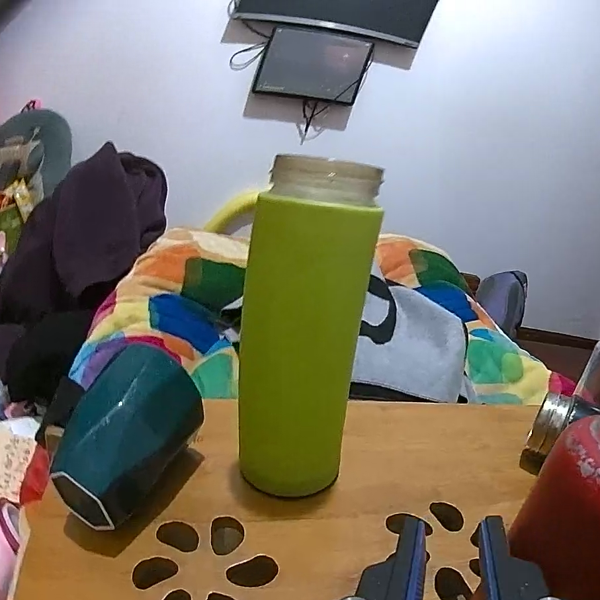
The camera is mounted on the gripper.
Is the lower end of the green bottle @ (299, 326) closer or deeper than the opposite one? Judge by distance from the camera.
Deeper.

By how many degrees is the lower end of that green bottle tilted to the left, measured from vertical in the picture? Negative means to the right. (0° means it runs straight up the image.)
8

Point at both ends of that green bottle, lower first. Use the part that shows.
(286, 496) and (333, 159)

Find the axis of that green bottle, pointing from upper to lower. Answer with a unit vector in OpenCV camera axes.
(-0.12, 0.94, 0.30)

